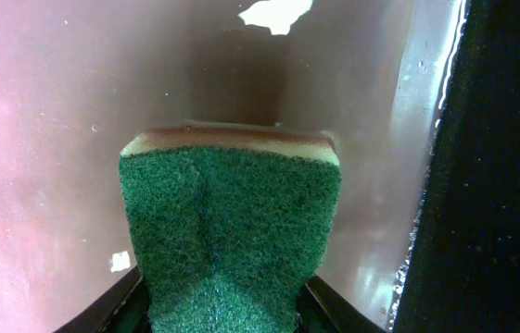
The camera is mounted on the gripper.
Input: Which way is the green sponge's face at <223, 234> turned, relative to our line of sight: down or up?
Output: down
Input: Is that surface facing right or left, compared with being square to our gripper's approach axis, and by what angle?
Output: 4° left
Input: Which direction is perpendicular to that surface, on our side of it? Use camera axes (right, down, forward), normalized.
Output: (0.05, 0.29, -0.95)
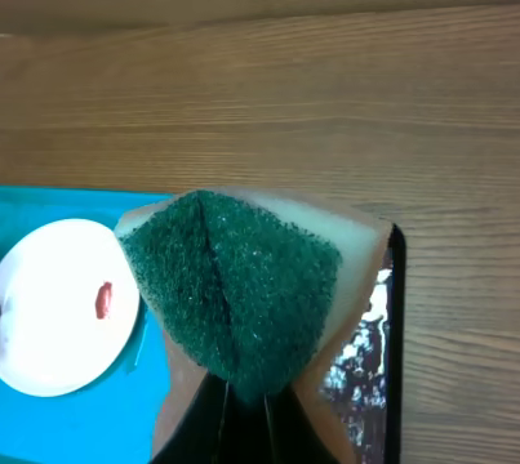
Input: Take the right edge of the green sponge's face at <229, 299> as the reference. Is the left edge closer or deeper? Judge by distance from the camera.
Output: deeper
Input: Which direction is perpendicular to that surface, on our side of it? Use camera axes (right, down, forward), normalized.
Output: (-0.13, -0.01, -0.99)
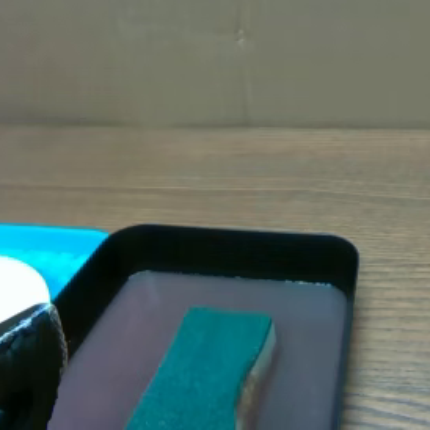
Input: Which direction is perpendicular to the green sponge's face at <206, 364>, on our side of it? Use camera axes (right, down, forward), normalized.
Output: (-0.11, -0.85, -0.51)
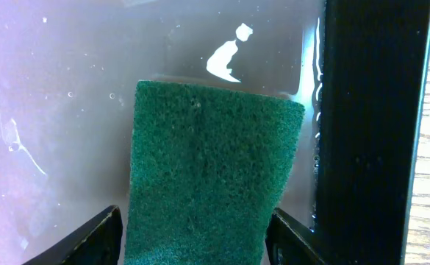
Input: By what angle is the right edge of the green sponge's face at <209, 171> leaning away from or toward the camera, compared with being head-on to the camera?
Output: 0°
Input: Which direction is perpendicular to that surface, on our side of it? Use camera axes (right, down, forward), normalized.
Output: (0.03, 0.15, -0.99)
